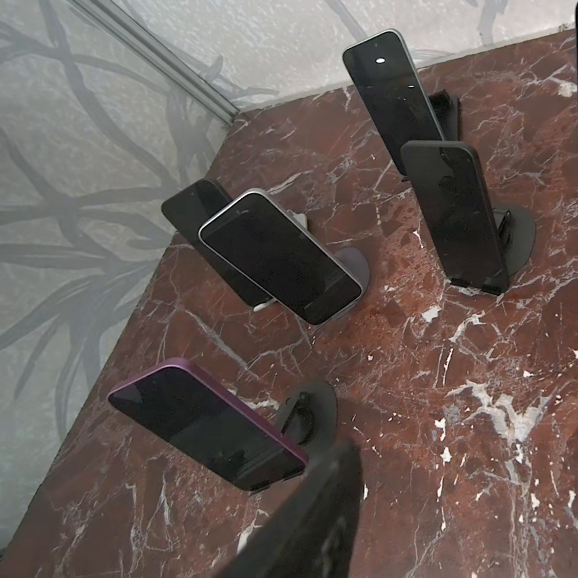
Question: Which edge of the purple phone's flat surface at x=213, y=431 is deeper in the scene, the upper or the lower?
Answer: The lower edge.

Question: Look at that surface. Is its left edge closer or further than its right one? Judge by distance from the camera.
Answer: Further.

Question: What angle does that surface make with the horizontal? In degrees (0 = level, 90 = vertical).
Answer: 66°.

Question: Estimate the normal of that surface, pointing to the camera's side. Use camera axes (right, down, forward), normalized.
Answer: x=-0.28, y=0.61, z=-0.74

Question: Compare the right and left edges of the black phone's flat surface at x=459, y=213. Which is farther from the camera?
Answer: The left edge.

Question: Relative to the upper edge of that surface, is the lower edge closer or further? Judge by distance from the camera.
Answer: Further.

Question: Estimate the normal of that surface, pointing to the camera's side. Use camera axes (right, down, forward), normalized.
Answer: x=-0.66, y=0.69, z=-0.30

